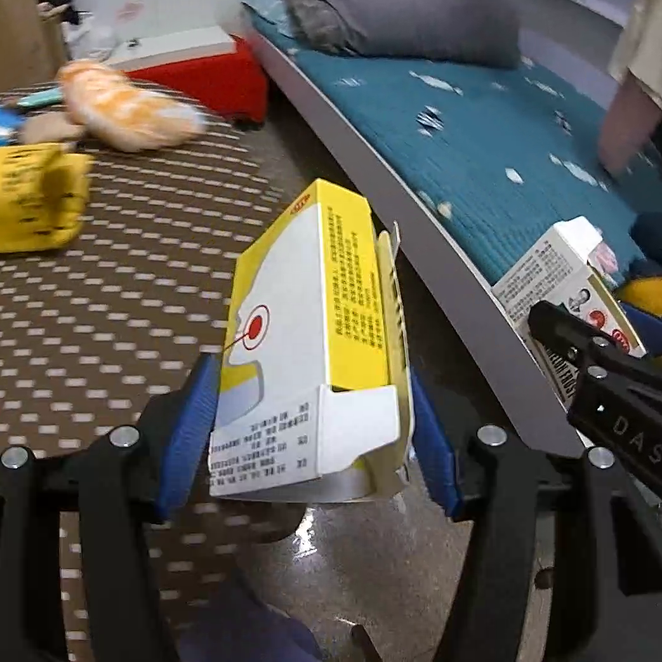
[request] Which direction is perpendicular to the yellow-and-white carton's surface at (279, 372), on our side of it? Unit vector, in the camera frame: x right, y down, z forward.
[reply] x=-0.70, y=-0.30, z=-0.65
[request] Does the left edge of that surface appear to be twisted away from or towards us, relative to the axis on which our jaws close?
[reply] away
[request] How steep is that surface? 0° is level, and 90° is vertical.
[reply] 51 degrees
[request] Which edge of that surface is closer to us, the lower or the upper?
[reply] lower
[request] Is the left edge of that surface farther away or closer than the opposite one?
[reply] farther away
